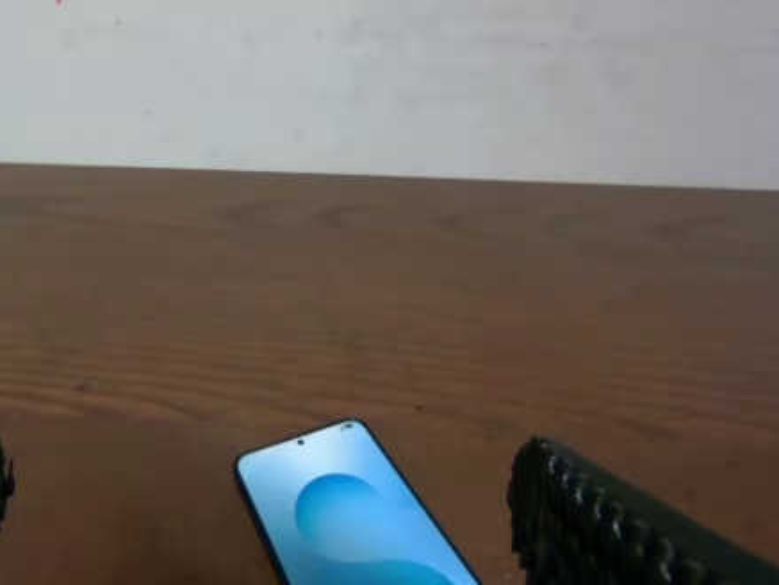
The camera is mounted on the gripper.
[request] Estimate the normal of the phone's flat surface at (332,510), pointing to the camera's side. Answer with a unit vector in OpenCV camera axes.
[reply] x=0.13, y=-0.82, z=-0.56
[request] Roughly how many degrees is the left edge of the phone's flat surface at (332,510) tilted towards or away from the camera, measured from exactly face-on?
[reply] 6° towards the camera
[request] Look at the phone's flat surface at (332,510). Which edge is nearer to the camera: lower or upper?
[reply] the lower edge
